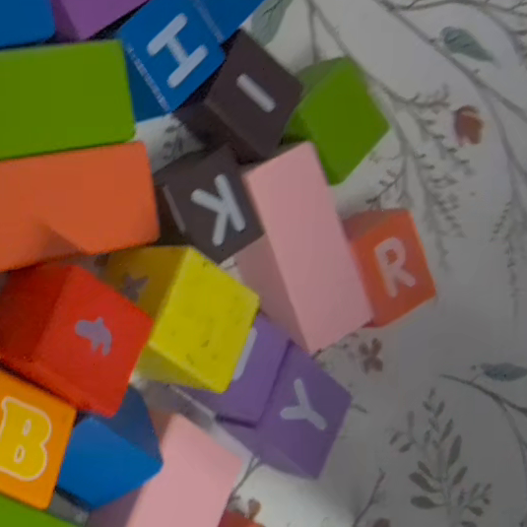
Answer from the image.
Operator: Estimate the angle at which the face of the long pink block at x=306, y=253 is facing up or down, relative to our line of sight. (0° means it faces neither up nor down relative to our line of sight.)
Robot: up by 4°
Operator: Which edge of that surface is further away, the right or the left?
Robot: right
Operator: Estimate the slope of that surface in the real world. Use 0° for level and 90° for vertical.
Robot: 2°
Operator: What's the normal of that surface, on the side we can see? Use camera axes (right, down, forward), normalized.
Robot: x=0.75, y=-0.04, z=-0.66
